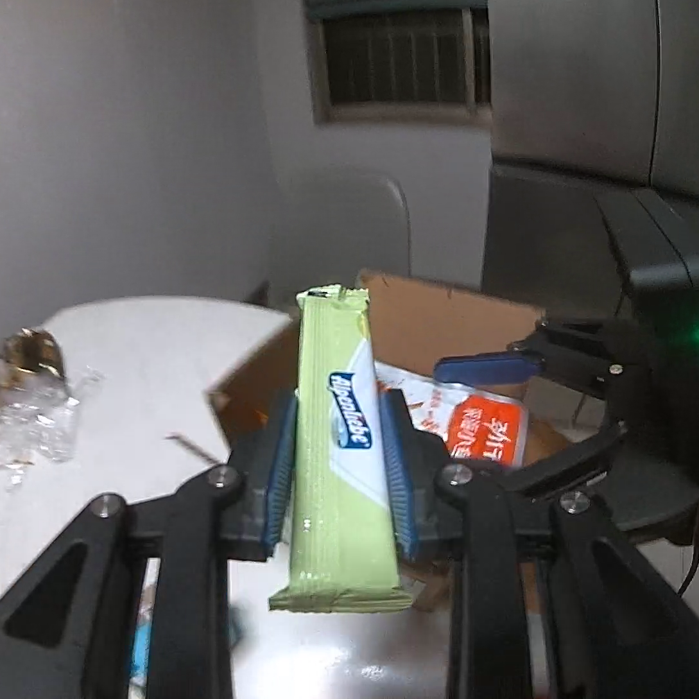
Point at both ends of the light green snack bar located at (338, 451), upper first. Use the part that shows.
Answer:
(332, 285) and (344, 614)
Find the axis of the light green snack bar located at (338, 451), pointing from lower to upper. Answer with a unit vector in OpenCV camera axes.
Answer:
[-0.05, -0.75, 0.66]
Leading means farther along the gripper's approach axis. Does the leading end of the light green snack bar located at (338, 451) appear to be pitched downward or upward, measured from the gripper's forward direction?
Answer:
Upward.
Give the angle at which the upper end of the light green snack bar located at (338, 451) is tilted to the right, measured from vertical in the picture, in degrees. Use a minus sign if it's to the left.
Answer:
-2
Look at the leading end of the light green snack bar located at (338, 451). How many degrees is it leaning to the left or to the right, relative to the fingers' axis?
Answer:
To the left by 2 degrees.
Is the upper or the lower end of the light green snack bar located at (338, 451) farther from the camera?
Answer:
The upper end.
